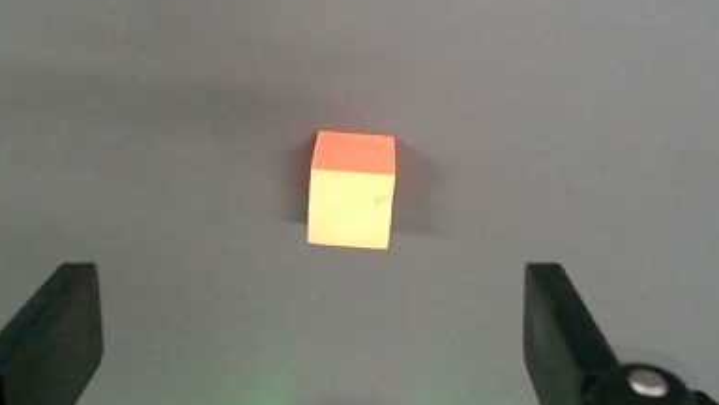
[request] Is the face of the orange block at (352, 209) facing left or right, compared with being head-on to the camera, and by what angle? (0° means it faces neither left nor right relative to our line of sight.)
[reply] 4 deg left
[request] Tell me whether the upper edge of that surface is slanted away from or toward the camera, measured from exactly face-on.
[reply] toward the camera
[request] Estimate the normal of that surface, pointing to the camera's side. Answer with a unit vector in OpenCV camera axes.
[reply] [-0.05, 0.54, -0.84]
